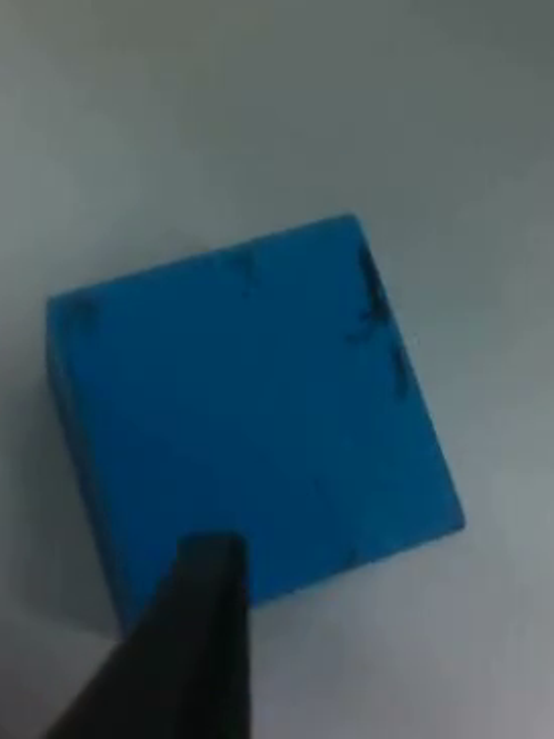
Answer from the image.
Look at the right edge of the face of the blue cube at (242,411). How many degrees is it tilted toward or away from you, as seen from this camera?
8° away from me
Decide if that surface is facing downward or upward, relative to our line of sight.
upward
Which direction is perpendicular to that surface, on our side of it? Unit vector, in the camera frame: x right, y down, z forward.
x=0.16, y=-0.20, z=-0.97
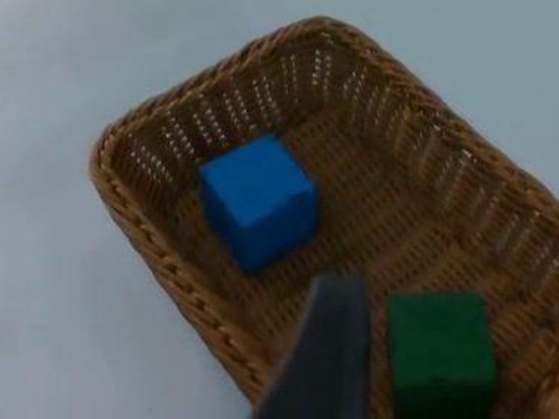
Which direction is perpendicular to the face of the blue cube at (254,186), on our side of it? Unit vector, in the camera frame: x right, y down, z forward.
x=0.00, y=-0.54, z=-0.84
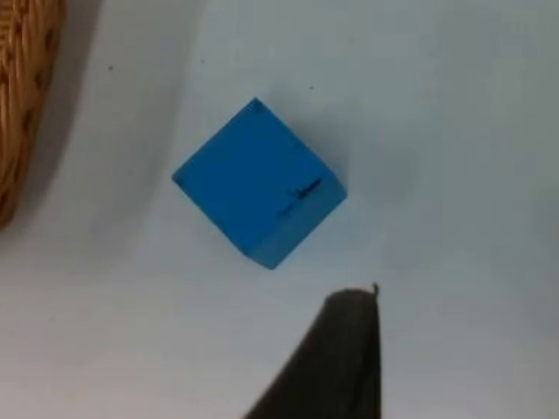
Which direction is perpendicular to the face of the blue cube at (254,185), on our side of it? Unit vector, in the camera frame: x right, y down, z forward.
x=-0.20, y=-0.21, z=-0.96
